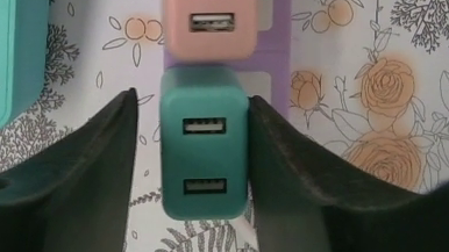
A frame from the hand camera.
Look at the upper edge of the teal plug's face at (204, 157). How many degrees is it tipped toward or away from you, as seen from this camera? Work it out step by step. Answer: Normal (right, down, forward): (0.16, 0.30, -0.94)
Result: 21 degrees toward.
